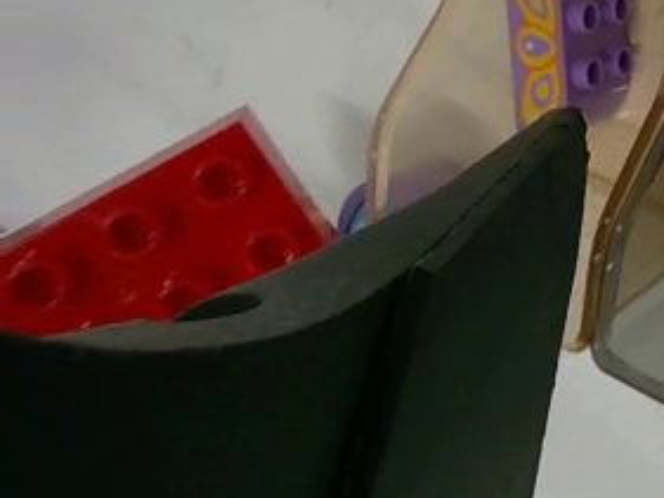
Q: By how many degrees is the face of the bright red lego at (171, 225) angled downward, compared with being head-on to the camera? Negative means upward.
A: 12
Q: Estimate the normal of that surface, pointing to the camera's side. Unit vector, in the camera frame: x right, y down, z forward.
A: (-0.01, 0.23, -0.97)
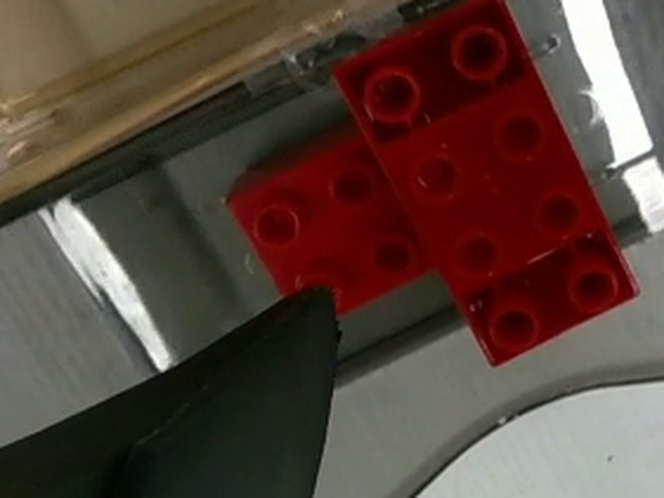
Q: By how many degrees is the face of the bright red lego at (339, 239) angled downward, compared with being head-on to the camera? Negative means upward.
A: 18
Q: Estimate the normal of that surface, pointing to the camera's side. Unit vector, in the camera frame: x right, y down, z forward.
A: (-0.08, 0.32, -0.94)
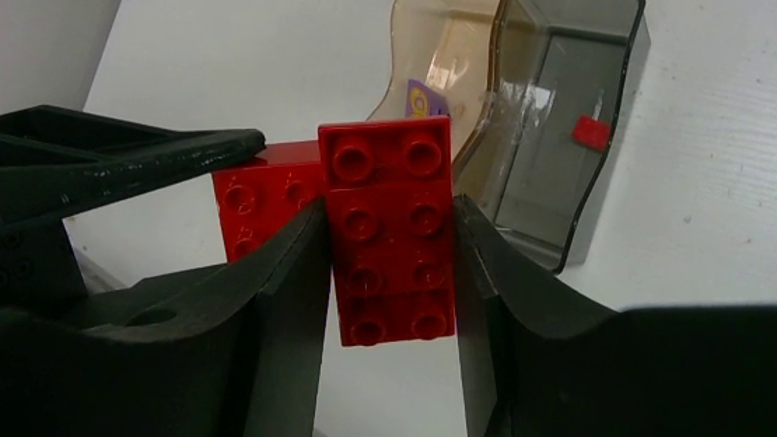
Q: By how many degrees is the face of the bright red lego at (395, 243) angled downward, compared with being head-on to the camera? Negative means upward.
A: 25
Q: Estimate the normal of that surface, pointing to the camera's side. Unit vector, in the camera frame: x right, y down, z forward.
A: (-0.01, 0.38, -0.93)
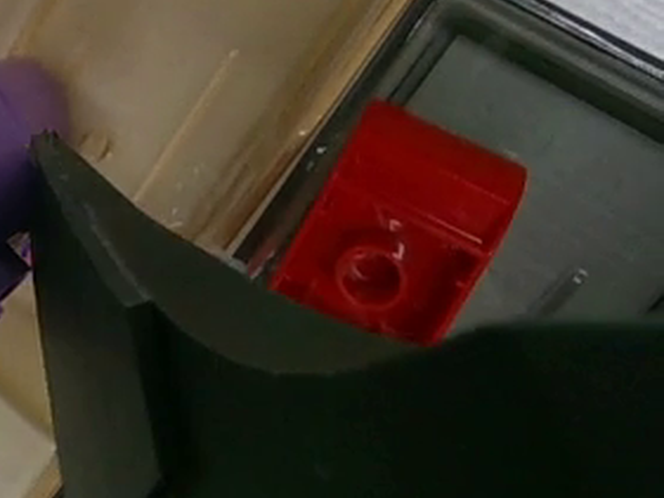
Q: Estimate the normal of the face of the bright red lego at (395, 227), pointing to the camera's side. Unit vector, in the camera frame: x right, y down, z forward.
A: (-0.03, 0.23, -0.97)
